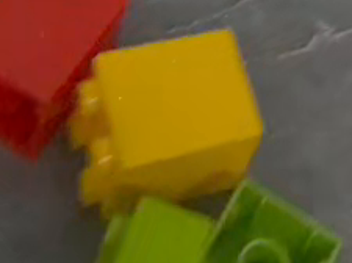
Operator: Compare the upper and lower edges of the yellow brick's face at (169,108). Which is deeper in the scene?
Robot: upper
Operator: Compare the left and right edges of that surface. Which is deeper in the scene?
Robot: right
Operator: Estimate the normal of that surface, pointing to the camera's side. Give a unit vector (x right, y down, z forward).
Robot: [0.19, -0.42, -0.89]
